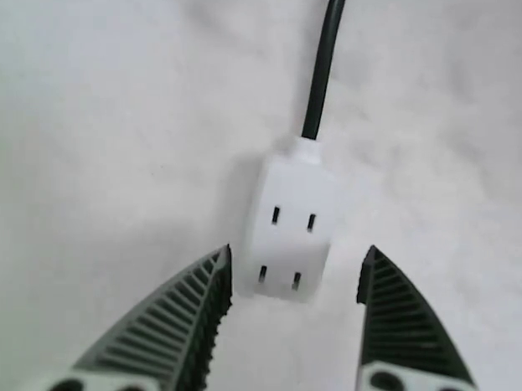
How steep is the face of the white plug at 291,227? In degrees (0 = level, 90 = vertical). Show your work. Normal (right, down, forward): x=-0.08, y=0.12, z=-0.99
Up: x=-0.02, y=0.36, z=-0.93
Result: 14°
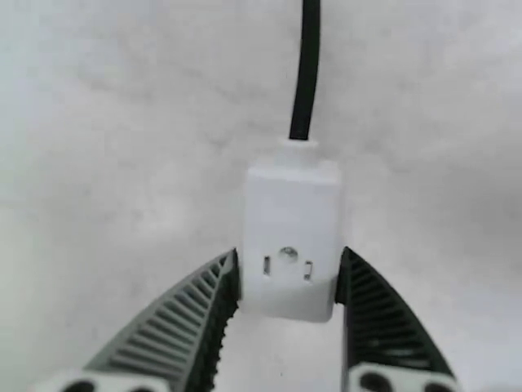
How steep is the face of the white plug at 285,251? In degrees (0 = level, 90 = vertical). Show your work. Normal (right, down, forward): x=-0.13, y=0.27, z=-0.96
Up: x=-0.07, y=0.35, z=-0.93
Result: 6°
